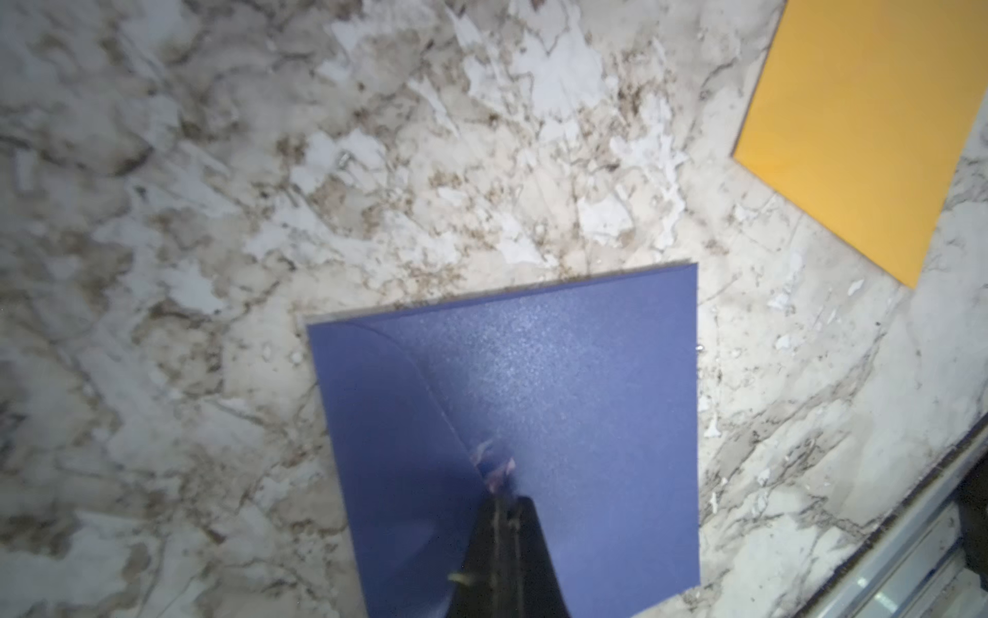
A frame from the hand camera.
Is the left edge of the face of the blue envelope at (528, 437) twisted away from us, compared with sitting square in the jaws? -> no
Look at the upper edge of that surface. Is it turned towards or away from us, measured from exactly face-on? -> towards
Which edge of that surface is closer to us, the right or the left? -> left
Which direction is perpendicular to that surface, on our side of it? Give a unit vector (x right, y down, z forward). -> (0.28, 0.12, -0.95)
